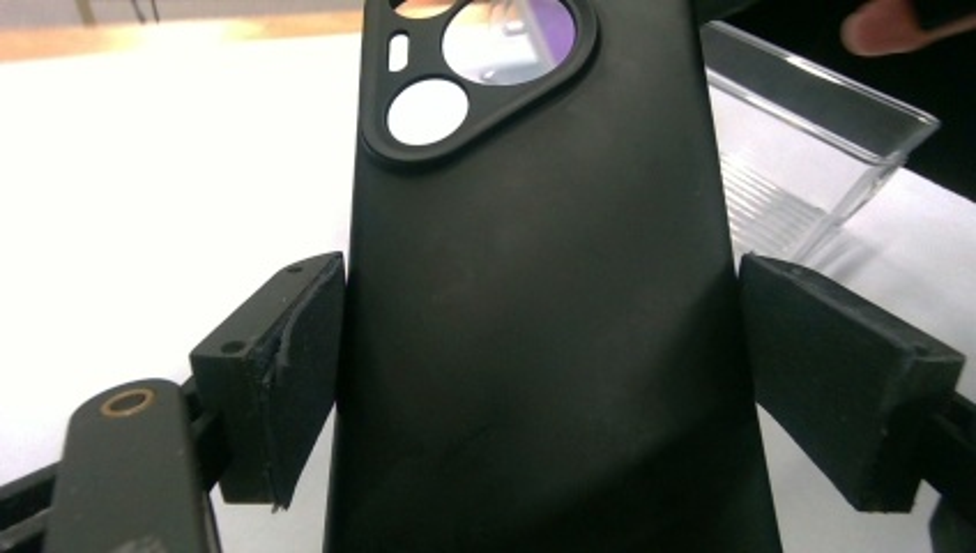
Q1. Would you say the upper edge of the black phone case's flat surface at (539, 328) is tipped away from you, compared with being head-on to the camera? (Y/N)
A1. Y

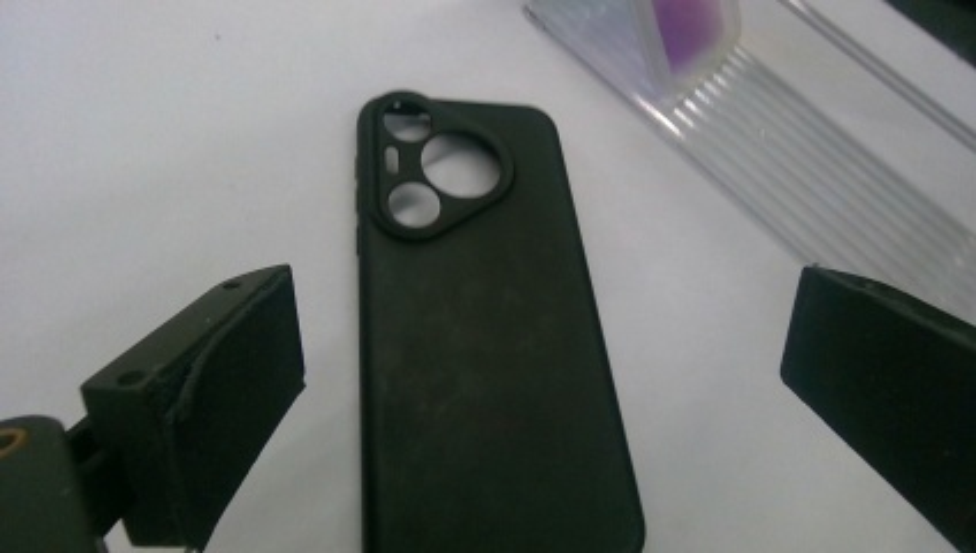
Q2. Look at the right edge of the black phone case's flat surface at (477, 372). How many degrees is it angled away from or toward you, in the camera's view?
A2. Away from me by 11°

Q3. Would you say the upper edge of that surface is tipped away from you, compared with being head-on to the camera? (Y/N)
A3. Y

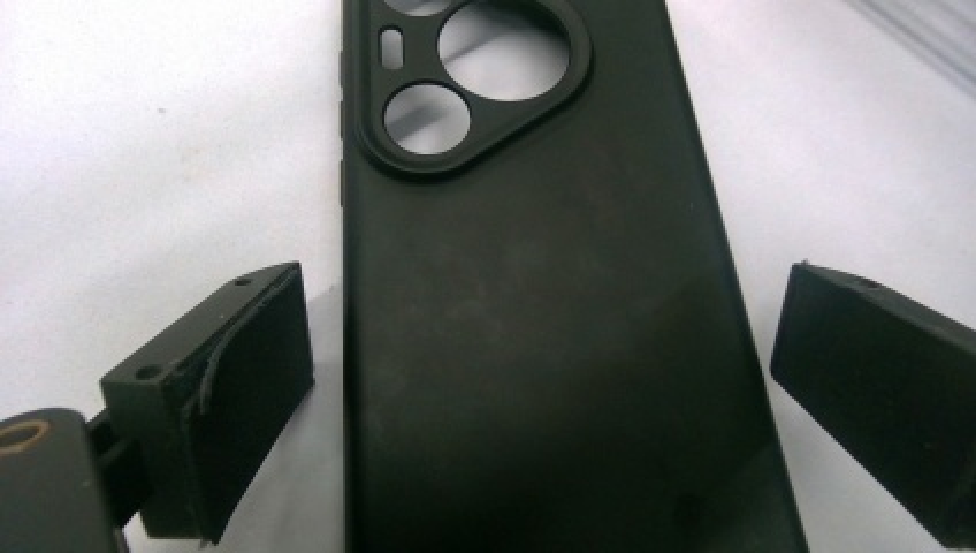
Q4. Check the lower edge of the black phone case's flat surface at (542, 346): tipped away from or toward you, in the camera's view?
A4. Toward me

